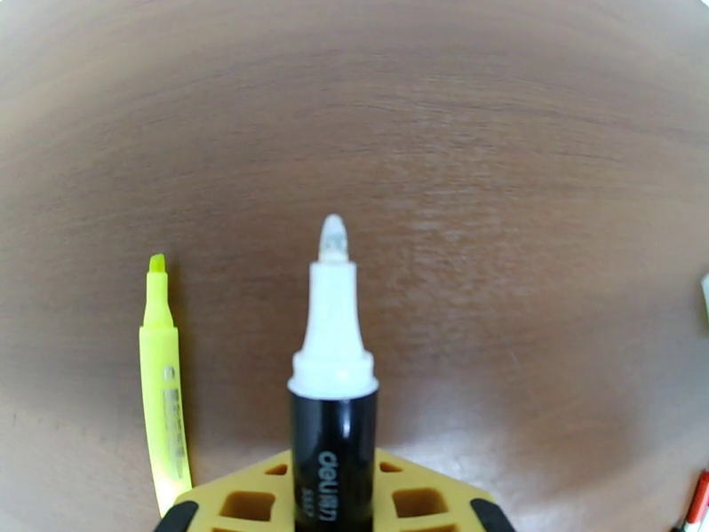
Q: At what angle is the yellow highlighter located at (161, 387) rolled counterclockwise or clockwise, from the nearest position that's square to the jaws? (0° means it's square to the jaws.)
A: 2 deg counterclockwise
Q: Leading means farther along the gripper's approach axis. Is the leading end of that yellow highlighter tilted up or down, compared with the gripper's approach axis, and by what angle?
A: 55 deg up
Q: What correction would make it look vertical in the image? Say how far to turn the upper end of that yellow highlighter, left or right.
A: turn it 4 deg right
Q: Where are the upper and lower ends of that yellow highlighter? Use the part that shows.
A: (160, 254) and (178, 515)
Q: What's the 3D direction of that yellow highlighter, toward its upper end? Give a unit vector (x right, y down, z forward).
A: x=-0.03, y=-0.99, z=0.15
